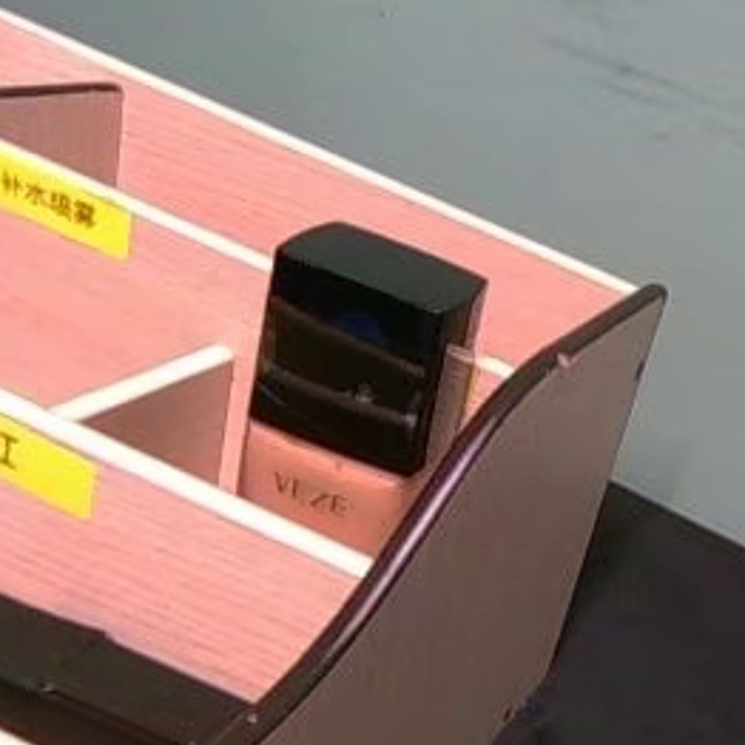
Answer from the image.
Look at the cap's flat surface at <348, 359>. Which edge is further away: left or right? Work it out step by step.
Normal (right, down, forward): (-0.43, 0.38, -0.82)
Result: left
